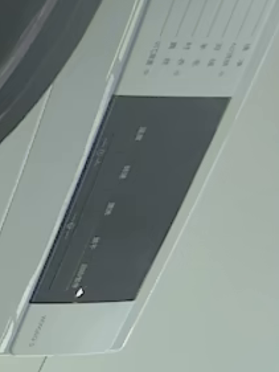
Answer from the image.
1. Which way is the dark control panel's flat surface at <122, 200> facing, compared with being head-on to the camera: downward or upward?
down
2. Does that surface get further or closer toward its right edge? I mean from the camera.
further
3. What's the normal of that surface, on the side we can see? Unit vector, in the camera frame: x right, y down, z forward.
[0.56, 0.39, -0.73]
